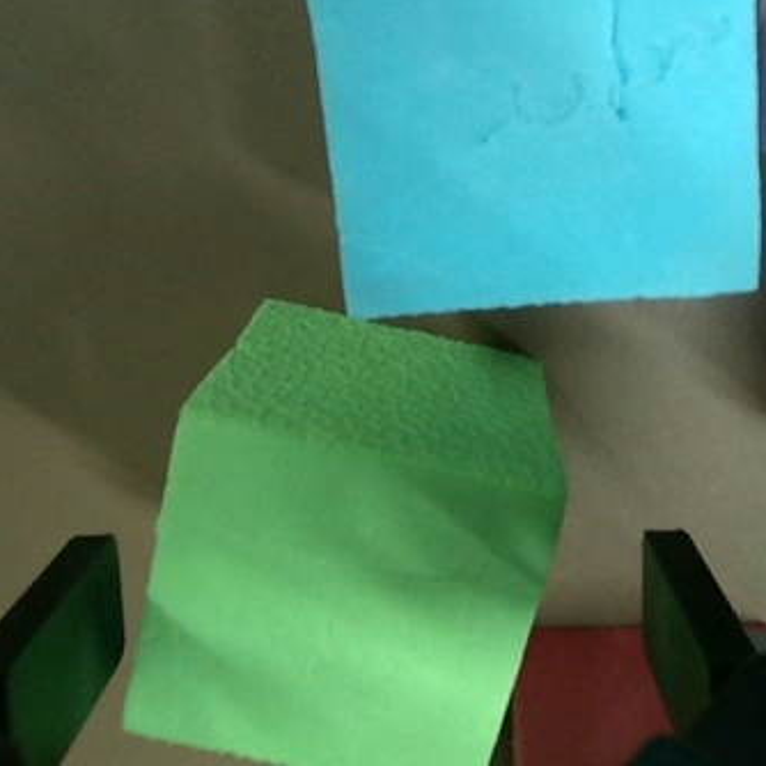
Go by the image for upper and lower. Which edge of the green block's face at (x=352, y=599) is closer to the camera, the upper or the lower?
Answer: the upper edge
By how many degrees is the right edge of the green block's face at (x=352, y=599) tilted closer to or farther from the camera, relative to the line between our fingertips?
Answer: closer to the camera by 4°
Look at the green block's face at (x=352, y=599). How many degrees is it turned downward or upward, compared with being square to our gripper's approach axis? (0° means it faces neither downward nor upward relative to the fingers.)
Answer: downward by 4°
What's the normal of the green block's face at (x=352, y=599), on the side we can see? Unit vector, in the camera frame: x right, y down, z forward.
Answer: x=-0.12, y=0.35, z=-0.93
